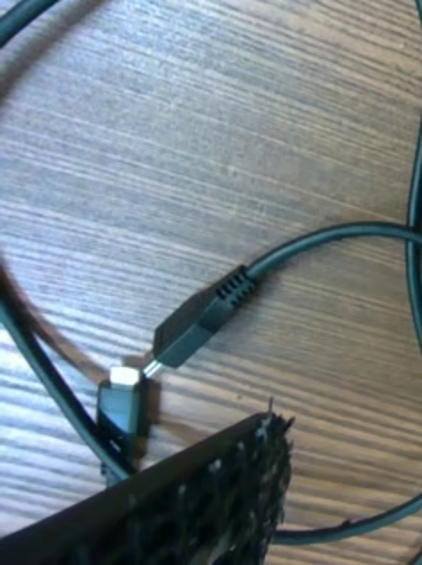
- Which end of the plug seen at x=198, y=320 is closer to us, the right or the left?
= The right end
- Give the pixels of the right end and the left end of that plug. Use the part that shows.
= x=249, y=271 and x=142, y=373
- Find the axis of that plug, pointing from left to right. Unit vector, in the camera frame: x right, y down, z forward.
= (0.64, -0.70, -0.32)
